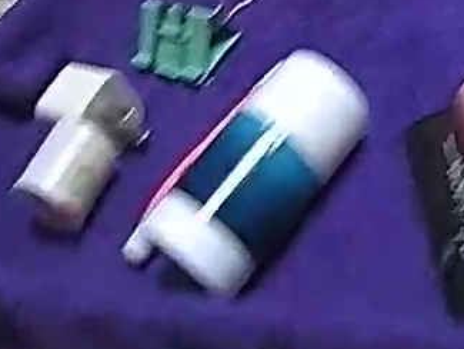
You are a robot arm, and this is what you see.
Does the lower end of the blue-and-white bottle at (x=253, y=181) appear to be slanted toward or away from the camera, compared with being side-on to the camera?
Toward
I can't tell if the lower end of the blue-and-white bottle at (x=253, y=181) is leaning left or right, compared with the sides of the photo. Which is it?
Left
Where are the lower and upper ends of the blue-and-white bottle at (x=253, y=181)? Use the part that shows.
(x=167, y=295) and (x=343, y=70)
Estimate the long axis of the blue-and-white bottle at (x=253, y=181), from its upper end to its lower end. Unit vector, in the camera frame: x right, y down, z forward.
[-0.61, 0.75, -0.26]
